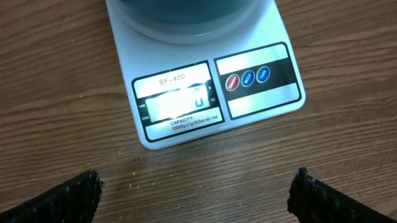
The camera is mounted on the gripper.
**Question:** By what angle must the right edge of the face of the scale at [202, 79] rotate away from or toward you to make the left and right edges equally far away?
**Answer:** Turn it toward me by 4°

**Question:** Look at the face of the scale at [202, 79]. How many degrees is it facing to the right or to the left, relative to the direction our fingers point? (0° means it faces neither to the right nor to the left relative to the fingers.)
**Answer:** Right by 4°

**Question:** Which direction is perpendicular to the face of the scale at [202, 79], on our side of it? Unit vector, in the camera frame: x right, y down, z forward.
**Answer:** x=0.06, y=-0.07, z=-1.00

